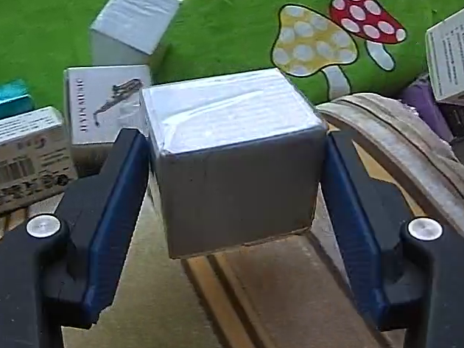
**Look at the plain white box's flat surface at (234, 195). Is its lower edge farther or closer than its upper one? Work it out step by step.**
Normal (right, down, forward): [0.23, 0.65, -0.73]
Result: Farther.

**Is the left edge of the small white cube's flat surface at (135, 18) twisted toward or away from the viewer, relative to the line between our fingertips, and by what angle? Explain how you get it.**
Normal (right, down, forward): [0.23, -0.25, -0.94]
Line between the fingertips: [1.00, 0.00, 0.02]
Result: 12 degrees toward.

